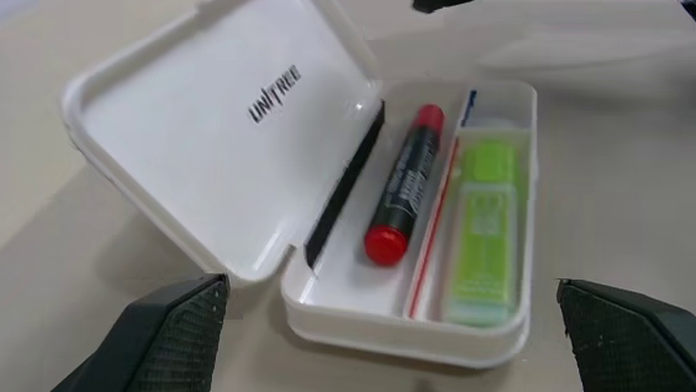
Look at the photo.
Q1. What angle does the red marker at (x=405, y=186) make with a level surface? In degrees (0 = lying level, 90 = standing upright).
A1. 1 deg.

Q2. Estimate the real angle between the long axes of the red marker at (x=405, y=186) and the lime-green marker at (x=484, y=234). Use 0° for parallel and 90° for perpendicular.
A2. 3 deg.

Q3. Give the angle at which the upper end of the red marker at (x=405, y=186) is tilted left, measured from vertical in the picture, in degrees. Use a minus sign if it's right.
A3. -19

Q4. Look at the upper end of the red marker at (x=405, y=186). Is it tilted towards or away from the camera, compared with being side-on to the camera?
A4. Away.

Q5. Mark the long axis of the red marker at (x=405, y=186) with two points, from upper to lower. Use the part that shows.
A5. (x=433, y=104) and (x=378, y=264)

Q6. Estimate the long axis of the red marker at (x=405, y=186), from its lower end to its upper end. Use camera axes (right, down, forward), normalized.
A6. x=0.28, y=-0.58, z=0.76

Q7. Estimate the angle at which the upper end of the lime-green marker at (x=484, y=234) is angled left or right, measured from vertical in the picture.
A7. 3 deg right.

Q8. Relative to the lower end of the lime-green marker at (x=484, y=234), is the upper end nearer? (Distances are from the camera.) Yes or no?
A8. No.

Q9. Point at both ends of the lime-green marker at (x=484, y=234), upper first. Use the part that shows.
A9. (x=489, y=140) and (x=478, y=326)

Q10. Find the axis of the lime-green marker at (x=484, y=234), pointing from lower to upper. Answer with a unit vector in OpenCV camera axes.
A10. x=0.23, y=-0.59, z=0.78

